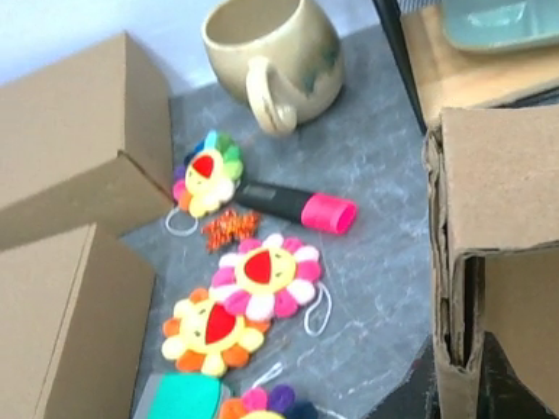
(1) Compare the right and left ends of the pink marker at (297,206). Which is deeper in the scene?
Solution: left
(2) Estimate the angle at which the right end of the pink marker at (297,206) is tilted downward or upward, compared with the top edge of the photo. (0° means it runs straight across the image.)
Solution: 16° down
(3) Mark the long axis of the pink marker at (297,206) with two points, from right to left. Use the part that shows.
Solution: (354,222) and (237,189)
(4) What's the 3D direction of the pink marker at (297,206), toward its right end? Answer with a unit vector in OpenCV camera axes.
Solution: [0.67, 0.19, -0.72]
